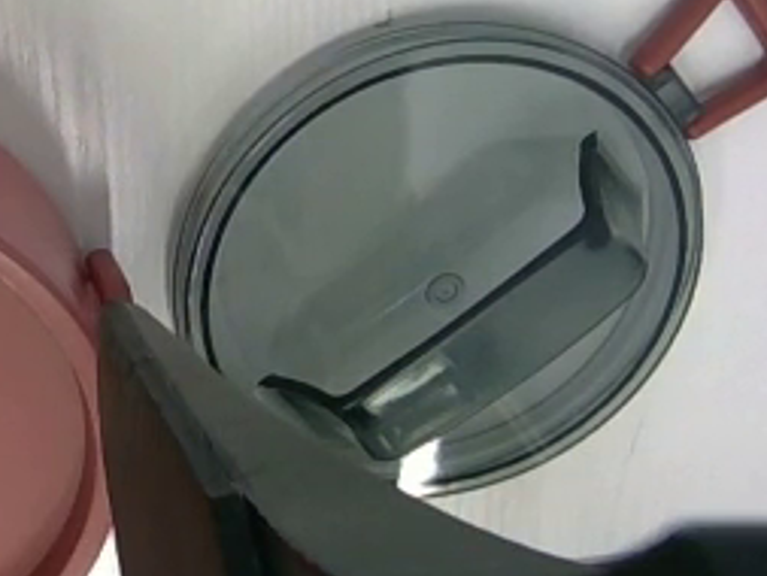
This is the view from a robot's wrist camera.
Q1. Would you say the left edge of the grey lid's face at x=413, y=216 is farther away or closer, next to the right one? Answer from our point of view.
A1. closer

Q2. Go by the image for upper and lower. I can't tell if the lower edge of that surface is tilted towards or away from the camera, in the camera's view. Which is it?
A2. away

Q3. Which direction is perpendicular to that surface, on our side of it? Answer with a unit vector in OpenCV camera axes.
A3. [0.32, 0.44, -0.84]

